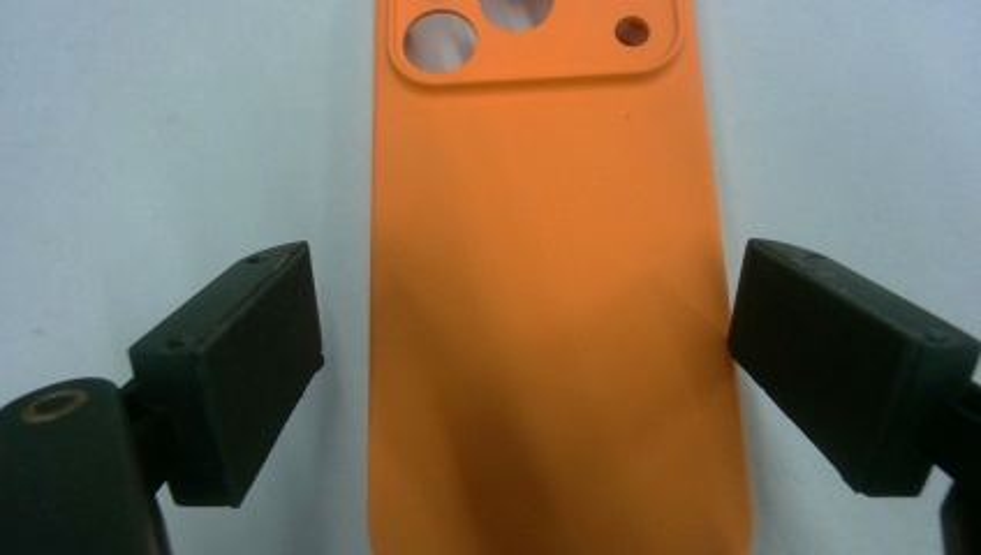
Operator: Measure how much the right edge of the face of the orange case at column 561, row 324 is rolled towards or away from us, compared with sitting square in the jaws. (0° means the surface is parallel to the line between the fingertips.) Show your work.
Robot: Normal (right, down, forward): x=-0.07, y=-0.19, z=-0.98
Line between the fingertips: x=1.00, y=0.01, z=0.01
Result: 4° towards.
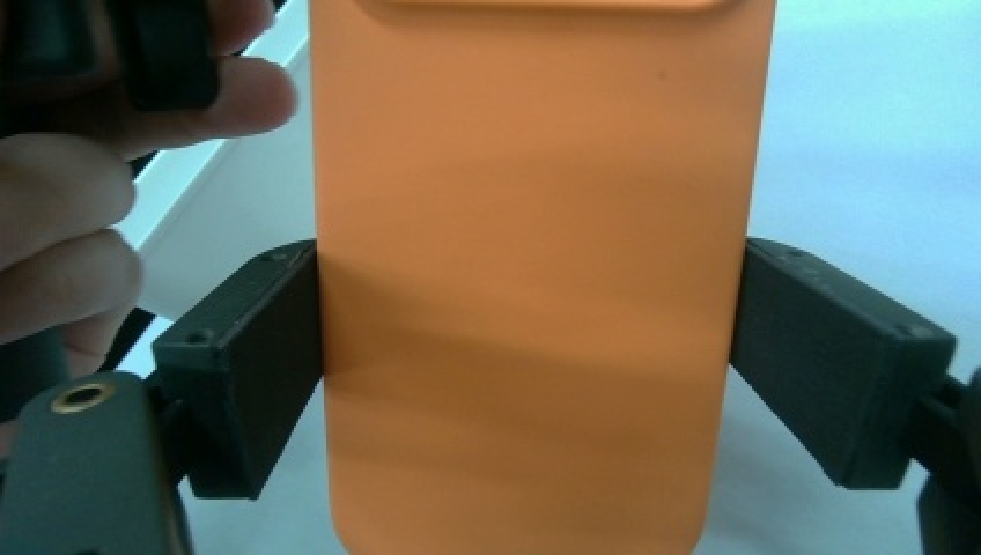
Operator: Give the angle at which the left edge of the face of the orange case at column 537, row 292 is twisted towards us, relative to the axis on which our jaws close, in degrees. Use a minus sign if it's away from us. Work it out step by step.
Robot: Normal (right, down, forward): x=-0.04, y=0.18, z=-0.98
Line between the fingertips: x=1.00, y=0.01, z=0.01
Result: -3
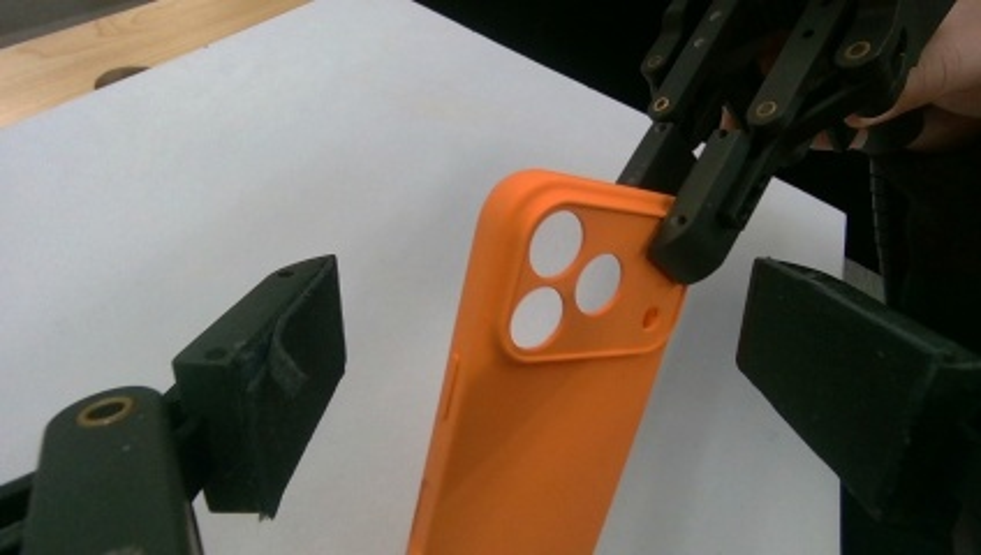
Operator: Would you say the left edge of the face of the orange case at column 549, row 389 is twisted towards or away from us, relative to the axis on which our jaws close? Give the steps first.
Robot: Normal (right, down, forward): x=0.47, y=0.34, z=-0.82
Line between the fingertips: x=1.00, y=0.00, z=0.00
Result: Towards.
